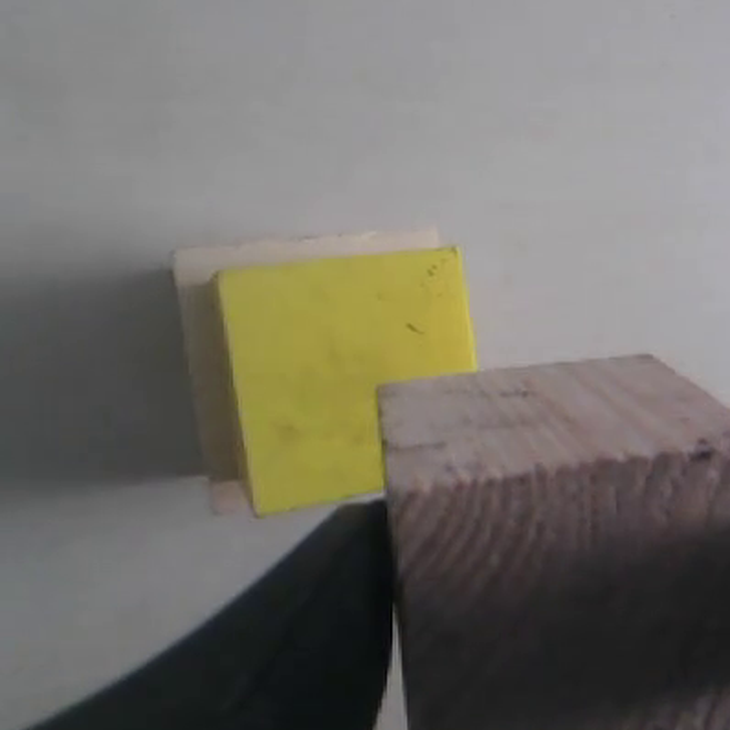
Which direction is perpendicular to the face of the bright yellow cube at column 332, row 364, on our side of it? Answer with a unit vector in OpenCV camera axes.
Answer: x=0.17, y=0.05, z=-0.98
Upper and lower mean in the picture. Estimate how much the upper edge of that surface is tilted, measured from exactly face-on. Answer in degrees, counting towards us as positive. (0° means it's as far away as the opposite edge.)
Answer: 3
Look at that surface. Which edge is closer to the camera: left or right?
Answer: left
